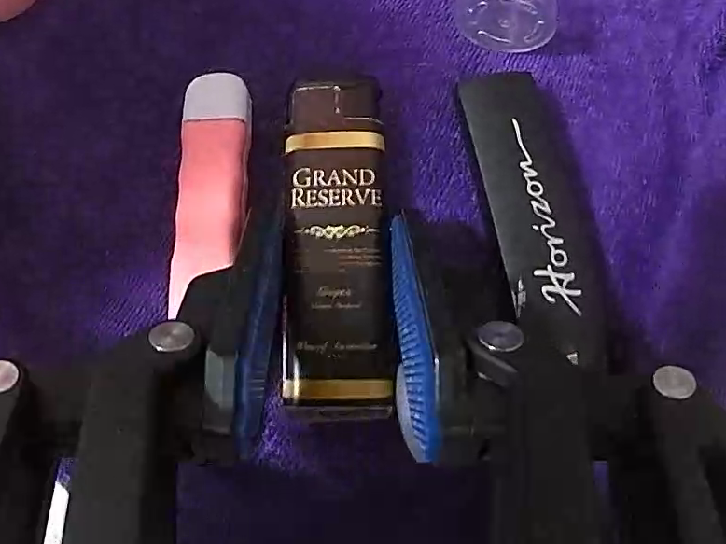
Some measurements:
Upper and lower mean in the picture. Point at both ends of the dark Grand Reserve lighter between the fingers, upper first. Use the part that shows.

<330, 77> and <338, 419>

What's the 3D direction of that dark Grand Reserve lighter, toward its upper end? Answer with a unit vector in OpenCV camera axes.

(-0.04, -0.99, 0.16)

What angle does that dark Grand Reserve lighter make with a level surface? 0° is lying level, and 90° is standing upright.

3 degrees

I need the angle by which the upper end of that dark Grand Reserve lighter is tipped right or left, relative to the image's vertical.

Left by 1 degree

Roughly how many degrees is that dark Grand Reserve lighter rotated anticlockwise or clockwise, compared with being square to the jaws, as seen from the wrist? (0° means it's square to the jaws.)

Anticlockwise by 2 degrees

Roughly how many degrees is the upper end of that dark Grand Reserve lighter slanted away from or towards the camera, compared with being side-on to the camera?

Away by 13 degrees

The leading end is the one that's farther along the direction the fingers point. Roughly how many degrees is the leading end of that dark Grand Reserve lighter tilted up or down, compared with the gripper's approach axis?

Up by 47 degrees

